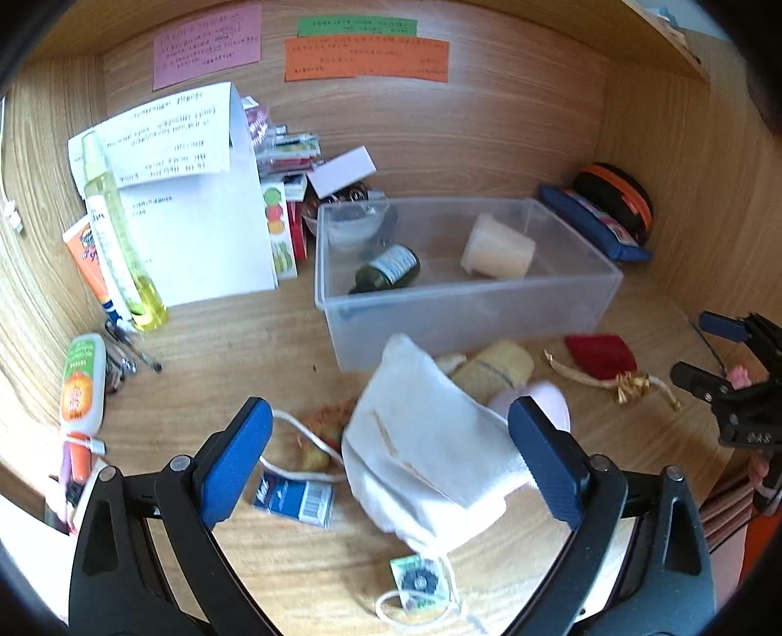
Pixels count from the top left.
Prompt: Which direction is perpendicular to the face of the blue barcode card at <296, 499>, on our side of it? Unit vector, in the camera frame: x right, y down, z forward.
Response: x=0.03, y=-0.74, z=-0.67

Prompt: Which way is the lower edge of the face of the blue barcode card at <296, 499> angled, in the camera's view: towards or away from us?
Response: towards us

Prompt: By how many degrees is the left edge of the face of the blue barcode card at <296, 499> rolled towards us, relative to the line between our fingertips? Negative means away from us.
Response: 1

